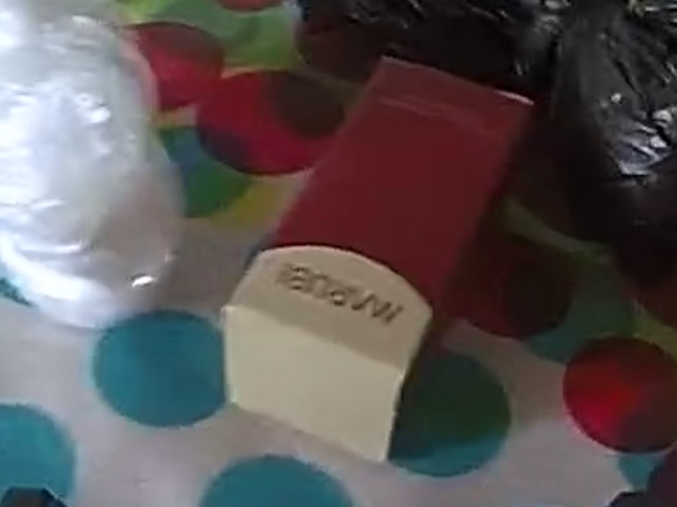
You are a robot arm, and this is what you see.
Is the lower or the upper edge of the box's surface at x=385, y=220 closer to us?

lower

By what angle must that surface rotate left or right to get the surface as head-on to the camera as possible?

turn it 5° left

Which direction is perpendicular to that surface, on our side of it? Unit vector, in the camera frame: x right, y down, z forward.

x=0.03, y=-0.61, z=-0.79

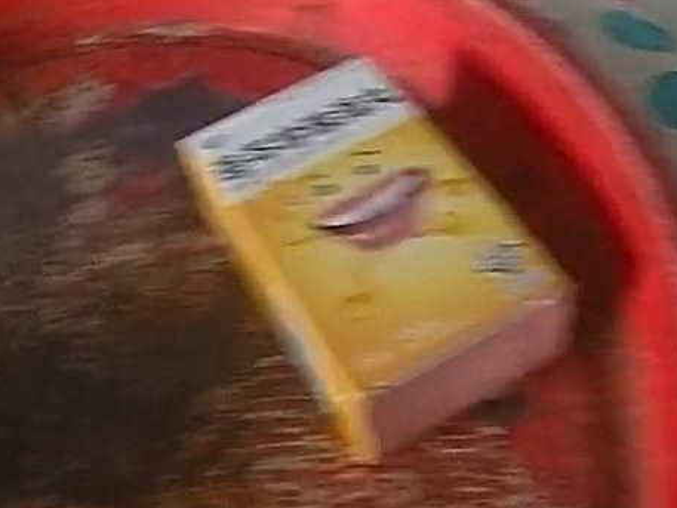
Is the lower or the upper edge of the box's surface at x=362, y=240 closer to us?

lower

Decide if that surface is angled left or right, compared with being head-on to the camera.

left

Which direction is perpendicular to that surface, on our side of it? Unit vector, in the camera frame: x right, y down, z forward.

x=-0.14, y=-0.59, z=-0.79

